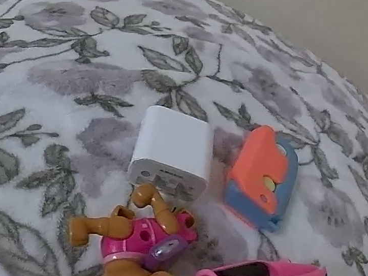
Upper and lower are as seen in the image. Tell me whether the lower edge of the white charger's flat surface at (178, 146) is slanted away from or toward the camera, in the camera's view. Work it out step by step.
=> Normal (right, down, forward): x=0.31, y=-0.63, z=-0.71
Result: Toward the camera
